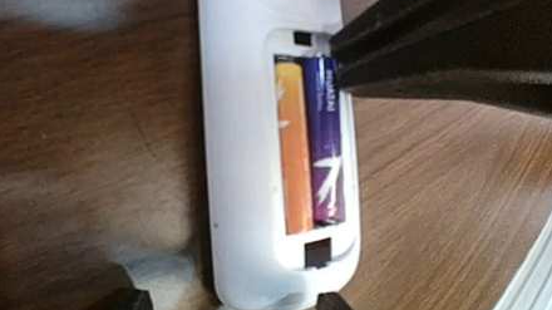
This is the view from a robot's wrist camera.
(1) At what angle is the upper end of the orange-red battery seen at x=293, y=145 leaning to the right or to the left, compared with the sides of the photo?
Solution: left by 4 deg
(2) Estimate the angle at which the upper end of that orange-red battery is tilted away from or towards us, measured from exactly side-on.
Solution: away by 1 deg
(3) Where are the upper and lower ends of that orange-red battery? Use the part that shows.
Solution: x=286, y=57 and x=299, y=233
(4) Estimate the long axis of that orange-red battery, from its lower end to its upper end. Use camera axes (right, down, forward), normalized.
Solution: [-0.07, -1.00, -0.01]
